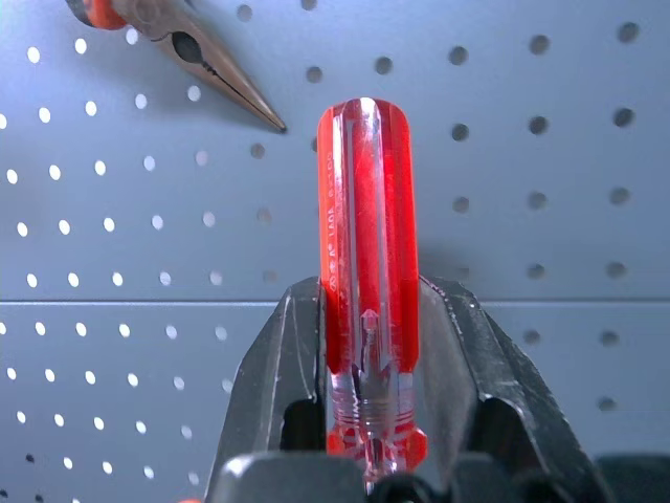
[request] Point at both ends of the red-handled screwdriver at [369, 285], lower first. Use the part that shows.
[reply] [375, 486] and [363, 97]
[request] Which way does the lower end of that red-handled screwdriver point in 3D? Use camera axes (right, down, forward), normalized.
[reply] x=0.03, y=1.00, z=-0.04
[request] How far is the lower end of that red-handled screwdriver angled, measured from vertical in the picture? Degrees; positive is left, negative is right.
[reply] -2
